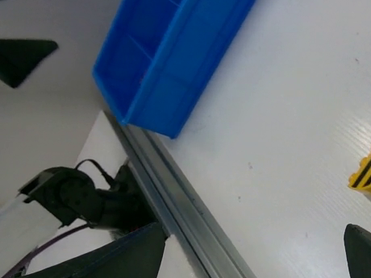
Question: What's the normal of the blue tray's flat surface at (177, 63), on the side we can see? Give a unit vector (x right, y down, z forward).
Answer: [0.43, 0.51, -0.75]

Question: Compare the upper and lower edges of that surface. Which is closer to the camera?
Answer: the upper edge

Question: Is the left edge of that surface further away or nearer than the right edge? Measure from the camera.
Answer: nearer

